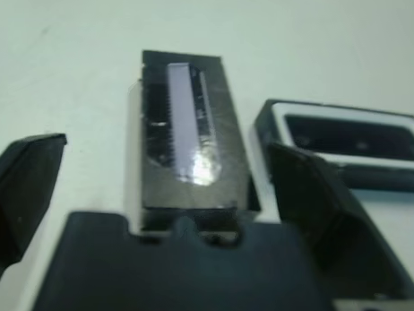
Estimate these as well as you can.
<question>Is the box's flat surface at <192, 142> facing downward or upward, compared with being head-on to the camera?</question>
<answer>up</answer>
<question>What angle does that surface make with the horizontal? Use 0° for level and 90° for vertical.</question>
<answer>1 degree</answer>
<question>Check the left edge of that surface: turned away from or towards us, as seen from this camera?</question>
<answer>towards</answer>
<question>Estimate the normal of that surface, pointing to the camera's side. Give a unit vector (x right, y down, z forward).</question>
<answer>[0.23, -0.56, -0.80]</answer>
